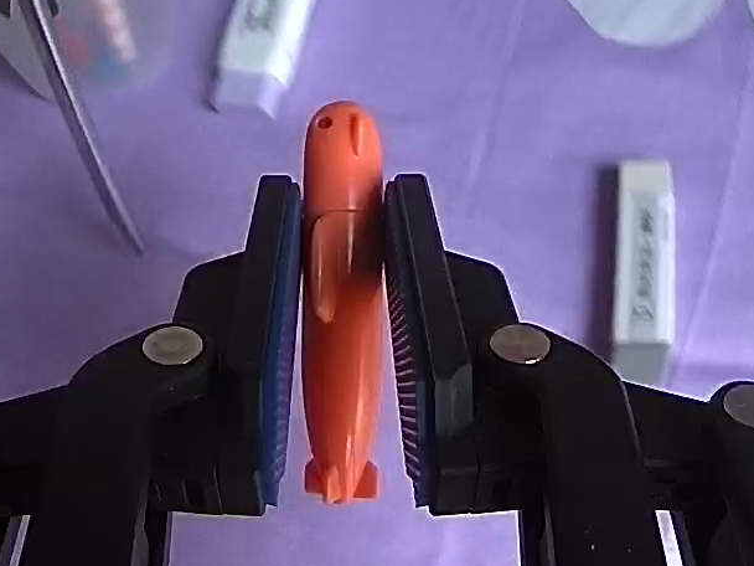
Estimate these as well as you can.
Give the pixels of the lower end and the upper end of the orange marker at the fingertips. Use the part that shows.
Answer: (343, 503) and (344, 102)
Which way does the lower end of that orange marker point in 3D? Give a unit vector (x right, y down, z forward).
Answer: x=0.00, y=1.00, z=0.08
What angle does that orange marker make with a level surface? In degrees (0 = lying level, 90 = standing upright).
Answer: 23 degrees
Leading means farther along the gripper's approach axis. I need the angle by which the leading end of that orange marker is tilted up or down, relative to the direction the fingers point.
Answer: 59 degrees up
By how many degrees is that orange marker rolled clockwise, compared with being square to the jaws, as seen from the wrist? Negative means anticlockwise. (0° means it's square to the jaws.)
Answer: 0
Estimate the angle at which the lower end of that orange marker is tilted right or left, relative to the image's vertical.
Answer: 0 degrees
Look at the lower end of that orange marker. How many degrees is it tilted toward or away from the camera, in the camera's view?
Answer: 7 degrees away from the camera
